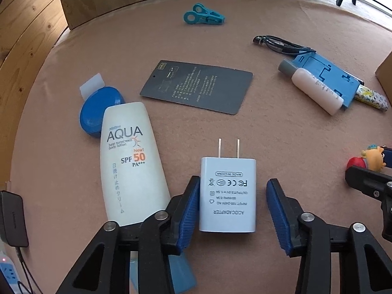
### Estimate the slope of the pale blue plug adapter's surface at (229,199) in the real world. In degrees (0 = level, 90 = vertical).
5°

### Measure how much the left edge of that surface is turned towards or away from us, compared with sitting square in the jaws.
1° towards

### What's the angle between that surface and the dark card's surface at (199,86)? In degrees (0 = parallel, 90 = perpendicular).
5°

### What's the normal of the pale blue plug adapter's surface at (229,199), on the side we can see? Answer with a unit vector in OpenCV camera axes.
[-0.17, -0.27, -0.95]

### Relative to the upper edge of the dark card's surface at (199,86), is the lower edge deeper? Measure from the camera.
nope

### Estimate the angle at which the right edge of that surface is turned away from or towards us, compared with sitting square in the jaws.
4° away

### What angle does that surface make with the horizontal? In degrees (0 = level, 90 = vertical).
0°

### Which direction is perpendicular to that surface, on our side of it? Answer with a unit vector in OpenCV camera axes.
[-0.12, -0.33, -0.94]

